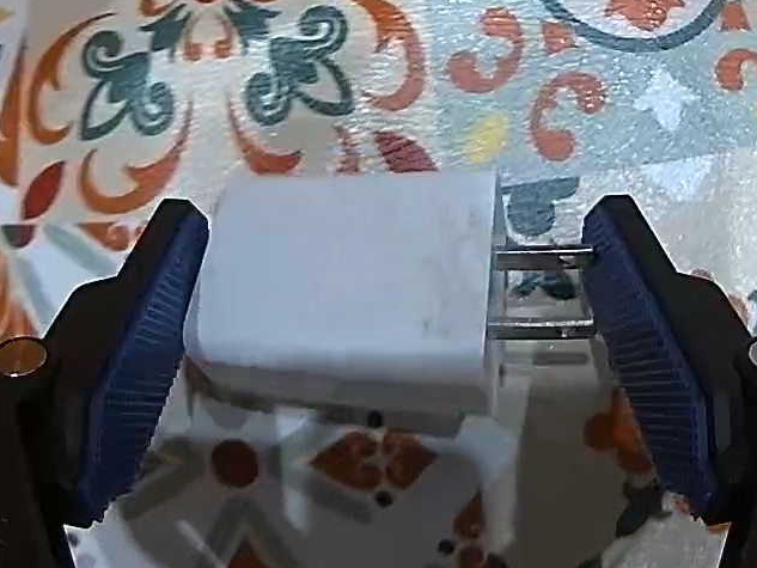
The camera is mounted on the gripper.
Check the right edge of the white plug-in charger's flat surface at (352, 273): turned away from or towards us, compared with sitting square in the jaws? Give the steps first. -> Normal (right, down, forward): [-0.18, -0.26, -0.95]
Line between the fingertips: [1.00, 0.01, -0.02]
Result: towards
